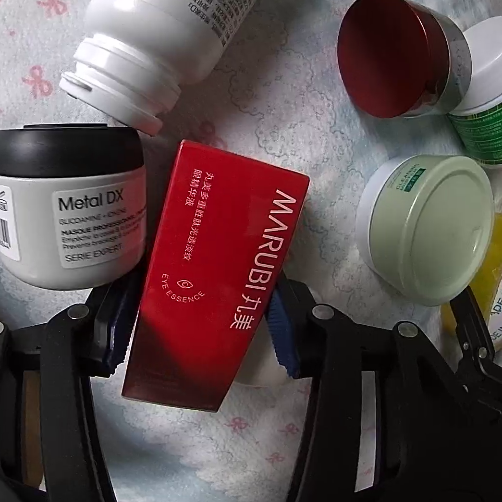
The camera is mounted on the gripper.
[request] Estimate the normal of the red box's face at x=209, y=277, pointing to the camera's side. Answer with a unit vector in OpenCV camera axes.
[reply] x=0.23, y=0.35, z=-0.91
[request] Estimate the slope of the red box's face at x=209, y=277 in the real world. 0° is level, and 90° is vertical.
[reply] 1°.
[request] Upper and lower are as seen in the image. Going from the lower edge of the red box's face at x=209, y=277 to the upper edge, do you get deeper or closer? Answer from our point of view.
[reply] Closer.
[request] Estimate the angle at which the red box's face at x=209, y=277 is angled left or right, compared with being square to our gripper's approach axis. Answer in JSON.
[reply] {"direction": "right", "degrees": 3}
